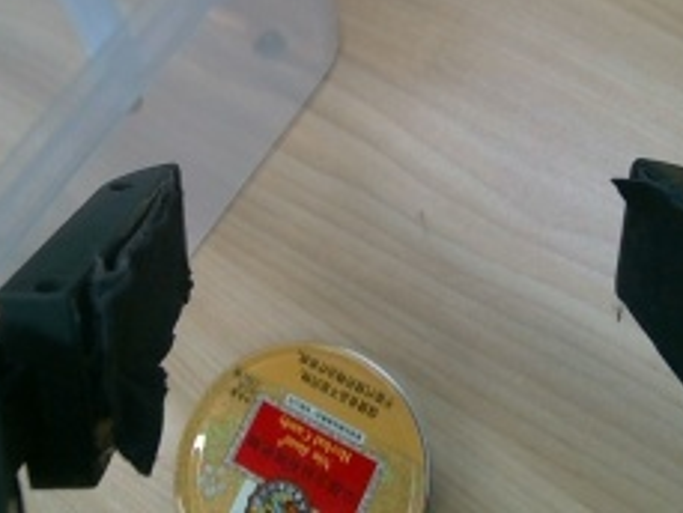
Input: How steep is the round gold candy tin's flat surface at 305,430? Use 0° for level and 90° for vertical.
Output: 1 degree
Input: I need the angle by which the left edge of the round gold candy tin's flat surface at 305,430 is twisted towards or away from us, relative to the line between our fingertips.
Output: 8 degrees away from us
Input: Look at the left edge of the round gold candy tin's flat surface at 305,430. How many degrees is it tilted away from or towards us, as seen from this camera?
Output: 11 degrees away from us
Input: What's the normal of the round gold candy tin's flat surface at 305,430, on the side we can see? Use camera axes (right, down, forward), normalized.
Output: x=-0.14, y=-0.23, z=-0.96
